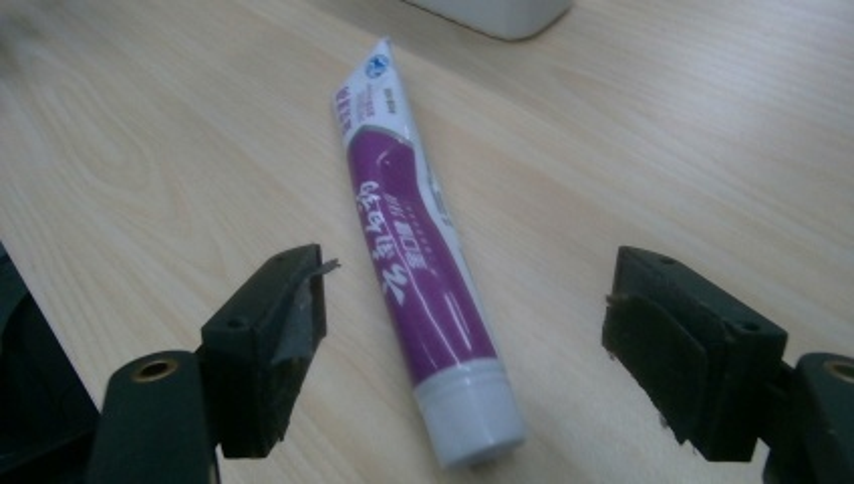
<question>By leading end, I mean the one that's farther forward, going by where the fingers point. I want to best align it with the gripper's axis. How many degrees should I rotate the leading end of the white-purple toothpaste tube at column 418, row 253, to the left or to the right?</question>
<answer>Turn it 19° to the right.</answer>
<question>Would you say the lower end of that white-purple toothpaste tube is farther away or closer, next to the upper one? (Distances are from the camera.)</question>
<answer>Closer.</answer>
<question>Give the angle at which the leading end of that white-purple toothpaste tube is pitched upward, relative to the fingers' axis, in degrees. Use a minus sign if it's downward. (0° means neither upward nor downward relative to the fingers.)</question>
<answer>36</answer>
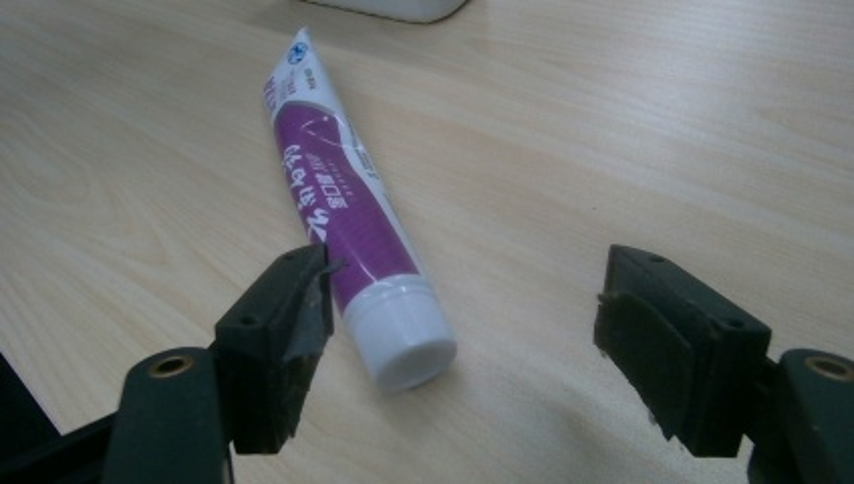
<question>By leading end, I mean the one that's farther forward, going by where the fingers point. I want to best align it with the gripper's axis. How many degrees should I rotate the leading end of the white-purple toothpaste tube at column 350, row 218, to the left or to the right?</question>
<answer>Turn it 26° to the right.</answer>
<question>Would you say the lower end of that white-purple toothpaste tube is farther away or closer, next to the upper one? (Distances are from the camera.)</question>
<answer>Closer.</answer>
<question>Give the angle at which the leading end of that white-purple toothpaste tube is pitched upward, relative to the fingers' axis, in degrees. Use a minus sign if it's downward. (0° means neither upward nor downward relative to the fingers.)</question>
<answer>30</answer>
